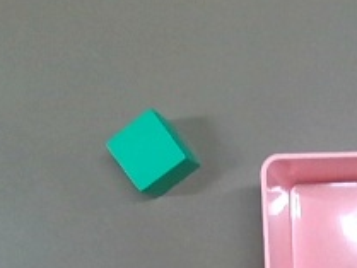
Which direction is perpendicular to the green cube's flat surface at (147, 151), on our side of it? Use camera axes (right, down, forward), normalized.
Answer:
(-0.26, -0.13, -0.96)
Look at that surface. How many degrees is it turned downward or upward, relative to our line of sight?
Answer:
6 degrees up
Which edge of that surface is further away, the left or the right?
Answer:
left
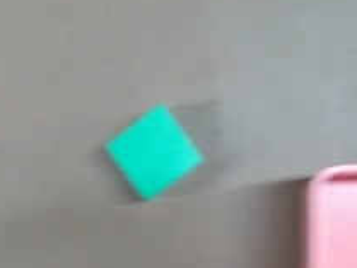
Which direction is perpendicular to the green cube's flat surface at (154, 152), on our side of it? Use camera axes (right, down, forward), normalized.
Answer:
(-0.04, 0.00, -1.00)
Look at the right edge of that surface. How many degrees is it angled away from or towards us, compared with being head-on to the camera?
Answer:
4 degrees towards
